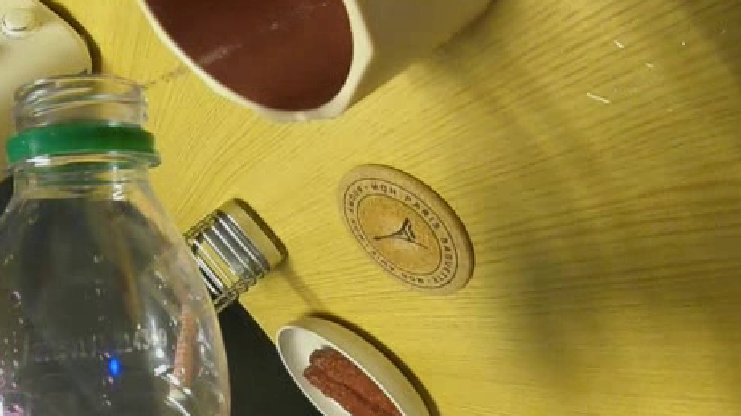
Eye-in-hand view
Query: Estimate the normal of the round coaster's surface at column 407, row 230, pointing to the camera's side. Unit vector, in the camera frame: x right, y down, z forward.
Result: (-0.60, 0.52, -0.61)
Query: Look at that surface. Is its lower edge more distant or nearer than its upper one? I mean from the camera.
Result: more distant
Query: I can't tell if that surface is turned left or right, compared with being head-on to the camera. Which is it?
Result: left
